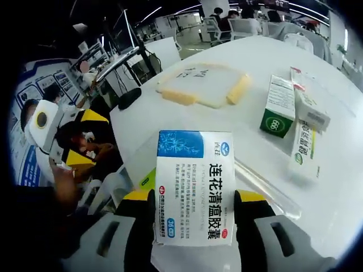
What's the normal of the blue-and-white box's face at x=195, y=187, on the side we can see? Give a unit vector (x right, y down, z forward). x=-0.08, y=-0.38, z=-0.92
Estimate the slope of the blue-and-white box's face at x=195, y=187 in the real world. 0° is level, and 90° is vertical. 19 degrees
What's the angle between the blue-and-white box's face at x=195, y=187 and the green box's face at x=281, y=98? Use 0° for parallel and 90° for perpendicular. 18 degrees
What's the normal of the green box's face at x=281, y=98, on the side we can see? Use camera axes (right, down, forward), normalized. x=-0.32, y=-0.54, z=-0.78
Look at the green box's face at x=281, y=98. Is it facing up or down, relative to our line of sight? up
